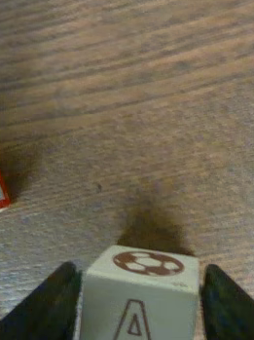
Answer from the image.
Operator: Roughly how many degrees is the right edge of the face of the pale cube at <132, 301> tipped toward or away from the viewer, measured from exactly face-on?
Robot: toward the viewer by 8 degrees
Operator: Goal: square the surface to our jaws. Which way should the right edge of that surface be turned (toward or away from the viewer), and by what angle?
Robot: turn it away from the viewer by 6 degrees
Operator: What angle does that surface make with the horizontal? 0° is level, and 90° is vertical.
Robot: 4 degrees
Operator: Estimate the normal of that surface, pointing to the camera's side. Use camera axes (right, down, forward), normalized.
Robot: [-0.15, -0.03, -0.99]
